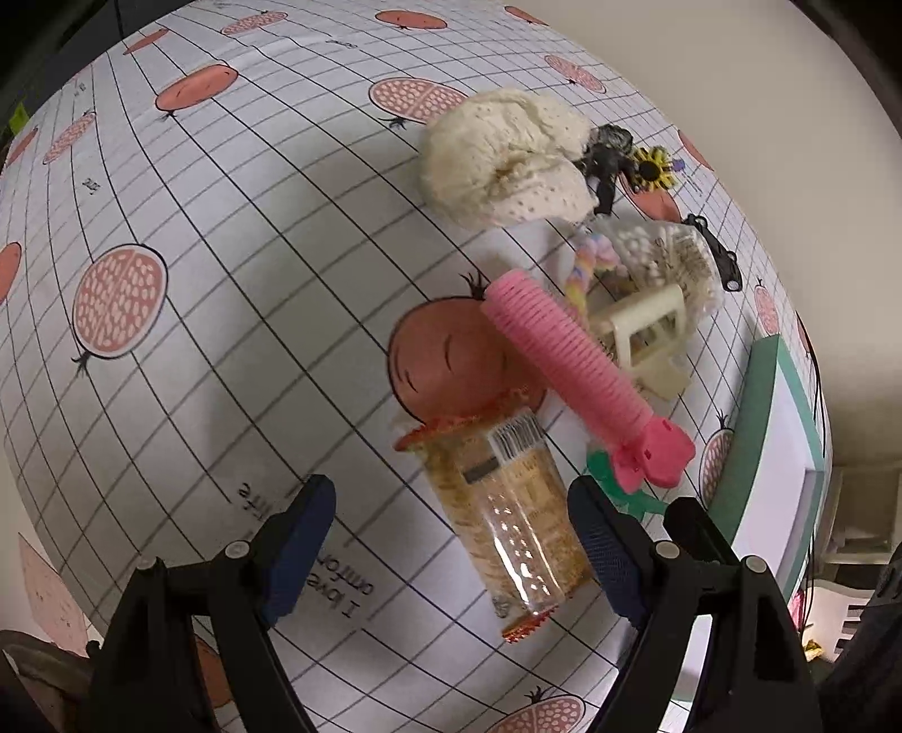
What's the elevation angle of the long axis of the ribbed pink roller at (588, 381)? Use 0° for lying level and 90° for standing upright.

13°.

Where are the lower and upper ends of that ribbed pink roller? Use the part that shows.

(677, 484) and (490, 284)

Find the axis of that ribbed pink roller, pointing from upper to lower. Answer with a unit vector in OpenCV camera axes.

[0.68, 0.71, -0.21]

